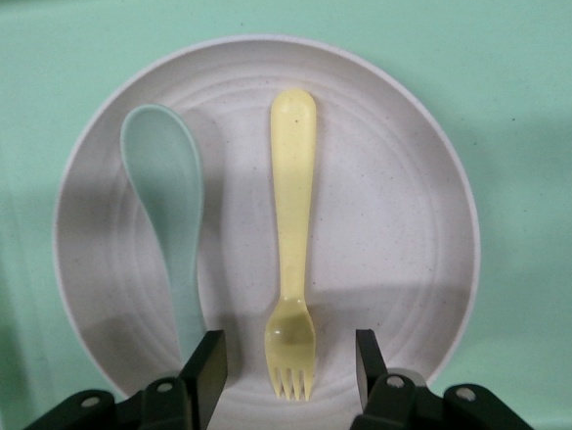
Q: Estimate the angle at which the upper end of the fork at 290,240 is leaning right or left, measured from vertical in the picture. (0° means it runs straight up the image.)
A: right by 2°
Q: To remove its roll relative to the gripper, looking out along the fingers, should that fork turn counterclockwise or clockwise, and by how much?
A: turn it counterclockwise by 3°
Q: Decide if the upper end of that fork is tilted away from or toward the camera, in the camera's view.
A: toward the camera
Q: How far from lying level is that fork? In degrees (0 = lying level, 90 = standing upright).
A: 2°
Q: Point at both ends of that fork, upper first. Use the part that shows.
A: 295,89 and 286,400
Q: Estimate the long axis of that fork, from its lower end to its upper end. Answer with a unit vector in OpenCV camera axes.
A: (0.03, -0.99, -0.10)
